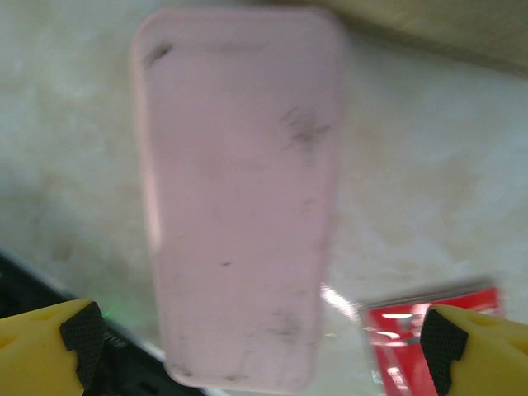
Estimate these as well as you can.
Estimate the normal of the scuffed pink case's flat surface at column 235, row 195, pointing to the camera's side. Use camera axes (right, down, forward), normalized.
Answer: x=-0.07, y=0.34, z=-0.94
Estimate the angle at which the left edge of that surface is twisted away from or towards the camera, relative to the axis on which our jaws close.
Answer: 4 deg away.
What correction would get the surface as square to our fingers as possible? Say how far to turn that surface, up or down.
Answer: Turn it 6 deg down.
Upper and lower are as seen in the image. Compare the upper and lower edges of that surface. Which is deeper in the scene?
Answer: Lower.
